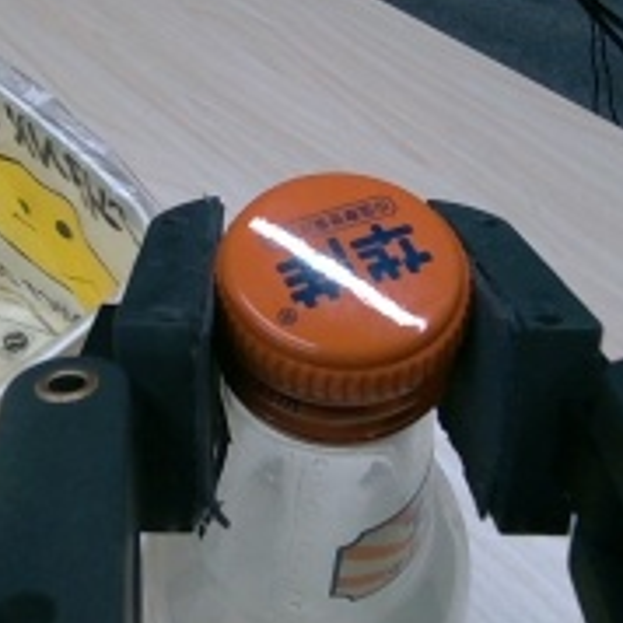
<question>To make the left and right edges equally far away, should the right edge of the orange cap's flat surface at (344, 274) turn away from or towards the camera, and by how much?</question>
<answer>turn it 7 degrees towards the camera</answer>
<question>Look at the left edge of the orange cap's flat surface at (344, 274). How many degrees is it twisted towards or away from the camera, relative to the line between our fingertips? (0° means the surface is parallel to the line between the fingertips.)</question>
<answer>0 degrees</answer>
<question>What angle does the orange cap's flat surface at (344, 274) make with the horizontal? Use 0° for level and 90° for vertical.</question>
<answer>6 degrees</answer>
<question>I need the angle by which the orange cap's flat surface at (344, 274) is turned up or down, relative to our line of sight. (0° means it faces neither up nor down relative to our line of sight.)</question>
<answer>44 degrees up</answer>
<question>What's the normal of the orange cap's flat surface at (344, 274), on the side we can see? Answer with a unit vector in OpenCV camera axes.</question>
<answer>[0.06, -0.65, -0.75]</answer>
